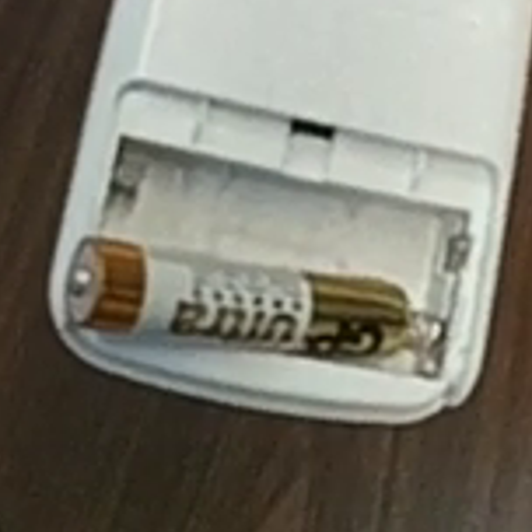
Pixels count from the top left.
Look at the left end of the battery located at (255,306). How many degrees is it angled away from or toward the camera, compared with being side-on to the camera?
22 deg toward the camera
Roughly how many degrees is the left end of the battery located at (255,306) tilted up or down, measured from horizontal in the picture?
7 deg up
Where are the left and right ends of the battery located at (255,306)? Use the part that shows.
(69,280) and (442,326)
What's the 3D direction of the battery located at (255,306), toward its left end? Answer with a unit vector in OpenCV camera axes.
[-0.92, -0.13, -0.38]
